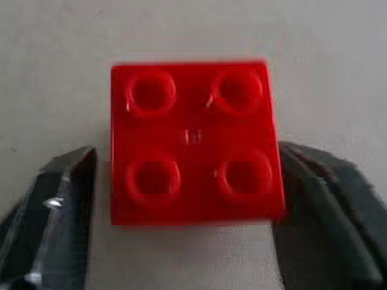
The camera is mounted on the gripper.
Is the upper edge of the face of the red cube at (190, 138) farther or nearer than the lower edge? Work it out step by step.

Normal (right, down, forward): [0.09, -0.19, -0.98]
Result: Farther.

